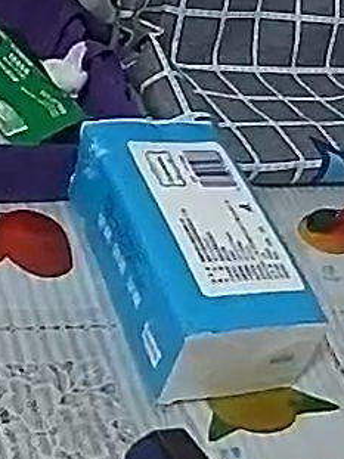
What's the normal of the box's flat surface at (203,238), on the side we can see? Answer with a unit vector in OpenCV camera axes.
x=0.32, y=-0.71, z=-0.63
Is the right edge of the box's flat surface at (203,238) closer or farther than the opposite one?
farther
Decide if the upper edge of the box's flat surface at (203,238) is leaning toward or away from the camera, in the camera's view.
away from the camera
